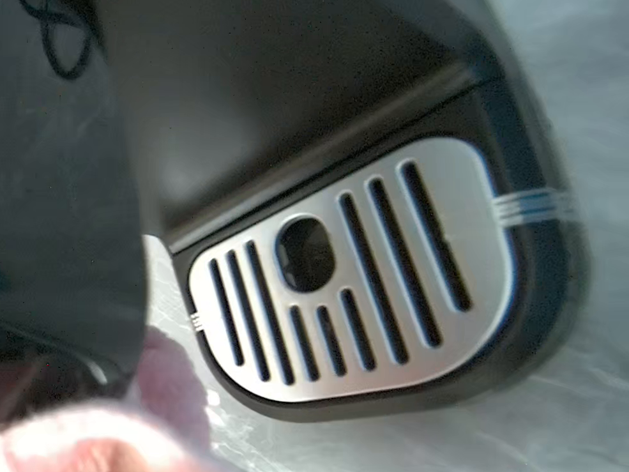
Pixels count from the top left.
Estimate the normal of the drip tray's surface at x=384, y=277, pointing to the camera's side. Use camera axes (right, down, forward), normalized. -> (-0.41, -0.05, -0.91)
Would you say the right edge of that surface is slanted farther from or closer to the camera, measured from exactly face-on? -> Closer to the camera.
